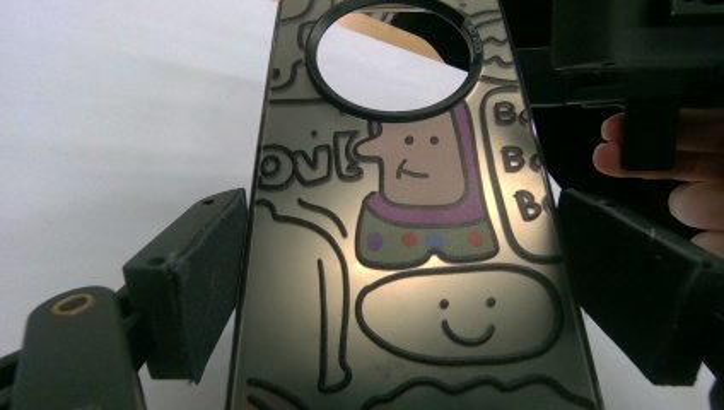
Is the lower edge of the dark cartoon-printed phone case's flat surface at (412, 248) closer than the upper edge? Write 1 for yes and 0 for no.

1

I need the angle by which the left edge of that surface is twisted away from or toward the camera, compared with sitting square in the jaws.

2 degrees toward.

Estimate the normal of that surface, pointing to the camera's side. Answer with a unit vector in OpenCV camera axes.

(0.04, -0.39, -0.92)

